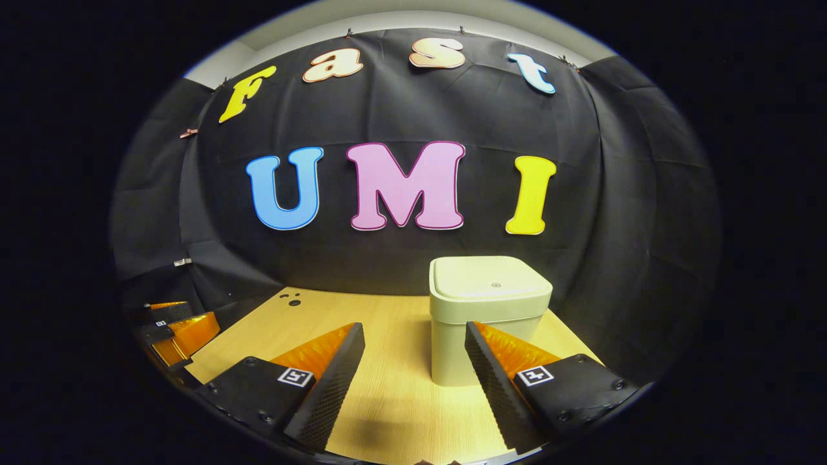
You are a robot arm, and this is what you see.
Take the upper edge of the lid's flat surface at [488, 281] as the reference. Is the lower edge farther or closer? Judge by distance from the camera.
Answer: closer
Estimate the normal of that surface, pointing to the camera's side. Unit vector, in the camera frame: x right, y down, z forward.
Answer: [-0.03, -0.98, -0.19]
